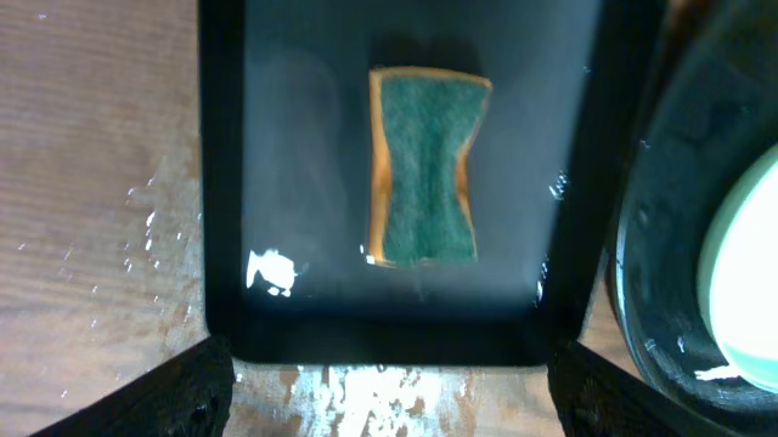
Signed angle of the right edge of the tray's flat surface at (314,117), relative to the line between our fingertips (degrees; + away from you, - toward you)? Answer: 7
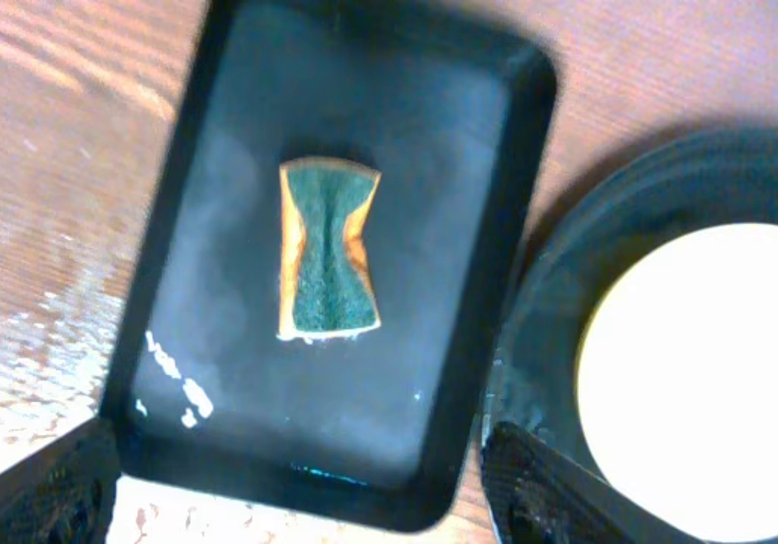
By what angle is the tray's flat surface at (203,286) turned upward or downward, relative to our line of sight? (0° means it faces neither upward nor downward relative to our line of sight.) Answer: downward by 3 deg
